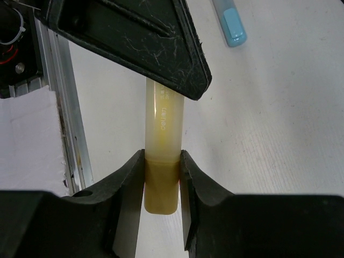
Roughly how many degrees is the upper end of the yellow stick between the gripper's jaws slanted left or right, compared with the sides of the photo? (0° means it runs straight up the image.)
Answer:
2° right.
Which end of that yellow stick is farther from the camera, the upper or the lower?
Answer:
The lower end.
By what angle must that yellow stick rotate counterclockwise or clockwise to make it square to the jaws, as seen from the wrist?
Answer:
Turn it 3° counterclockwise.
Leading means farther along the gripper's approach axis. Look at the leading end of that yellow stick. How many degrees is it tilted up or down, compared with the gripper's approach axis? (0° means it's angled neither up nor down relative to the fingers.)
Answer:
50° up.
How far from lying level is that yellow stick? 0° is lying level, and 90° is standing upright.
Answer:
16°.
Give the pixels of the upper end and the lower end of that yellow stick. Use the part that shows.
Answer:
<165, 78> and <159, 214>
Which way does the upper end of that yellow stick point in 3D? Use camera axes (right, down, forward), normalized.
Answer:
[0.05, -0.98, -0.18]
